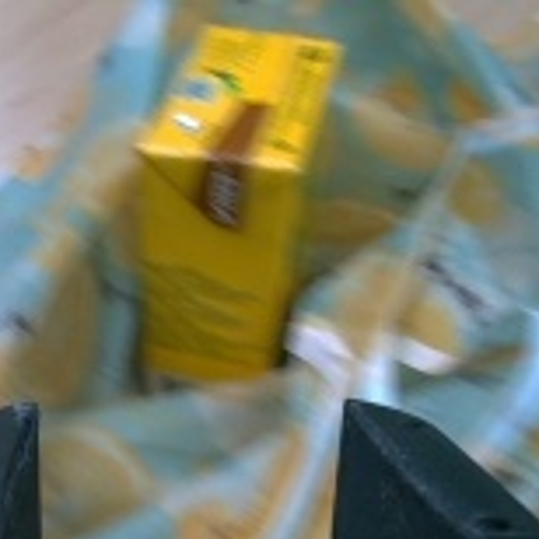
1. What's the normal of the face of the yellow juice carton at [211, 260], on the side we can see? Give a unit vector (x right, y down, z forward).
[-0.17, 0.64, -0.75]
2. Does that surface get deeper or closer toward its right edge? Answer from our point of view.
closer
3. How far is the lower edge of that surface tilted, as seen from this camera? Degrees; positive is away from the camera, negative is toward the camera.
40
